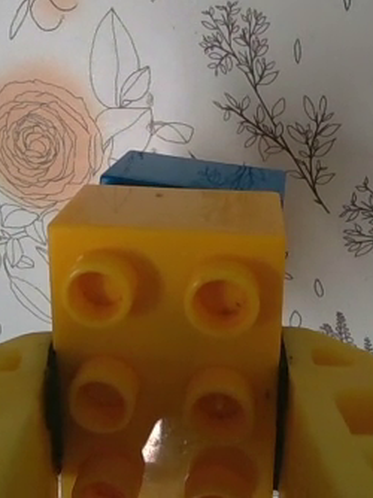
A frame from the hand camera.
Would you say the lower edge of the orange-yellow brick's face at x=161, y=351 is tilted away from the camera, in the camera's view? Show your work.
Normal (right, down, forward): [-0.07, 0.31, -0.95]
Result: yes
